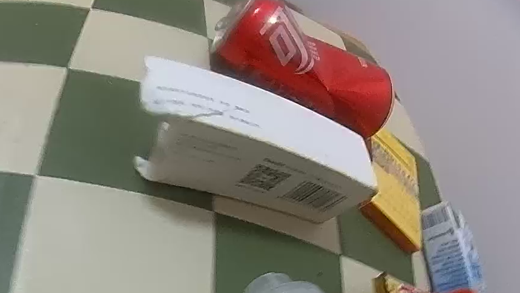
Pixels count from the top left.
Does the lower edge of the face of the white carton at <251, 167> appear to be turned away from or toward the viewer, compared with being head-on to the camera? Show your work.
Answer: Normal (right, down, forward): x=0.07, y=0.77, z=-0.63
Result: Away from the viewer
